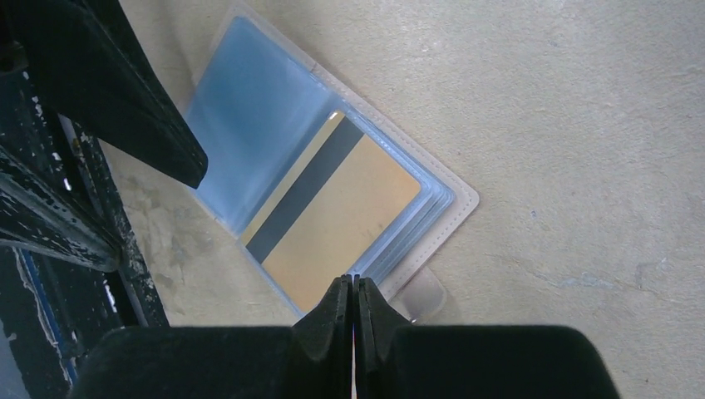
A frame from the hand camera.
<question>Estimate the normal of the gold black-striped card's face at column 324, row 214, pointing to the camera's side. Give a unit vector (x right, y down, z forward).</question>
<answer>(-0.38, 0.05, -0.92)</answer>
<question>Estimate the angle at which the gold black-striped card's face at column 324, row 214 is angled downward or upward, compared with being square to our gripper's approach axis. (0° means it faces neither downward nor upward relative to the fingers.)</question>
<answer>39° up</answer>
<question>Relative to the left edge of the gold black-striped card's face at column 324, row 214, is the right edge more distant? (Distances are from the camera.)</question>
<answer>No</answer>
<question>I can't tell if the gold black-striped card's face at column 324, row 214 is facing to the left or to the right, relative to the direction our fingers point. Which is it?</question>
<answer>Left</answer>
